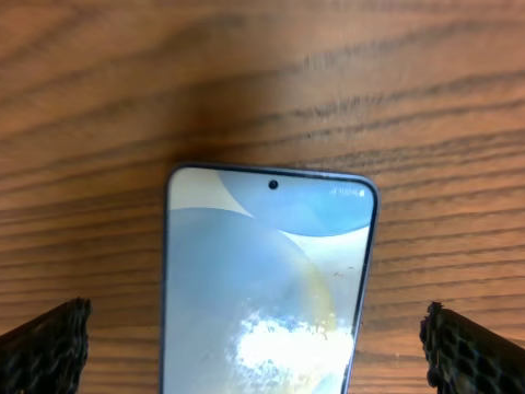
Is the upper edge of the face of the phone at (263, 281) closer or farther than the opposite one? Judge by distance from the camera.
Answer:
closer
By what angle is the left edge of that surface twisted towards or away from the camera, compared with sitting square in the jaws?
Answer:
away by 1 deg
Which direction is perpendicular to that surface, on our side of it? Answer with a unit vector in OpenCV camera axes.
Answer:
(-0.02, 0.21, -0.98)
